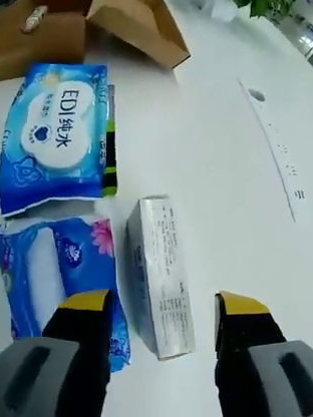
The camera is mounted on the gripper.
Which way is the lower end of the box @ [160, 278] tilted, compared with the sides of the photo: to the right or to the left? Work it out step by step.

Ends: lower [175, 357]; upper [148, 197]
Result: To the right

